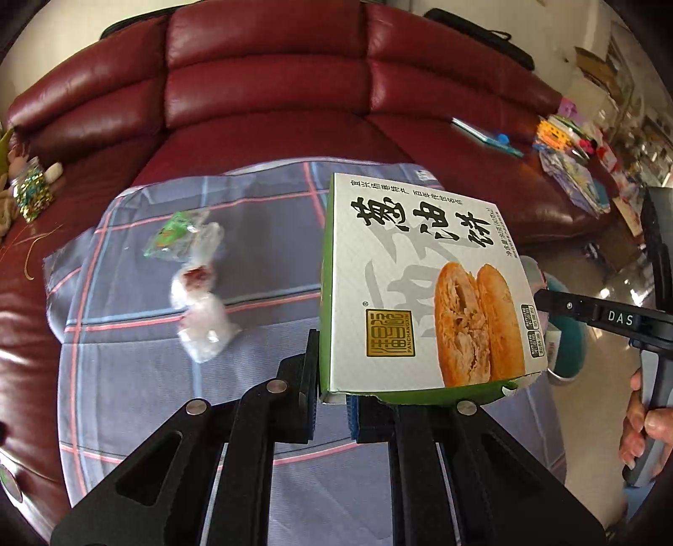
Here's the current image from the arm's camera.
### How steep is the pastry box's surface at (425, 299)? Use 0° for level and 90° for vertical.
2 deg

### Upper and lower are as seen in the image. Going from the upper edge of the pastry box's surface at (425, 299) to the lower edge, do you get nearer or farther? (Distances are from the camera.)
nearer

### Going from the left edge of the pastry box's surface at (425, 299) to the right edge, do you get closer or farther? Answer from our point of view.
farther

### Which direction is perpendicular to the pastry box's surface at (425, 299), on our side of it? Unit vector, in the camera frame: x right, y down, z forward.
x=0.09, y=-0.56, z=-0.83

